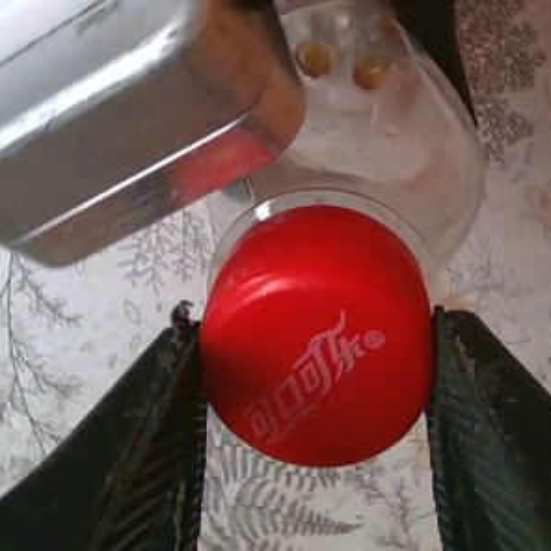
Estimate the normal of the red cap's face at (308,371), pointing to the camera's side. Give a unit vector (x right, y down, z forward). x=-0.10, y=0.48, z=-0.87
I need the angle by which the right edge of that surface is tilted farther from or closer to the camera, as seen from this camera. 4° closer
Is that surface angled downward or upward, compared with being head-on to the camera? down
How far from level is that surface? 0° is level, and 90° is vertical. 23°
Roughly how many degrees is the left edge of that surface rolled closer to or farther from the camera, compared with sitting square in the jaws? 4° farther
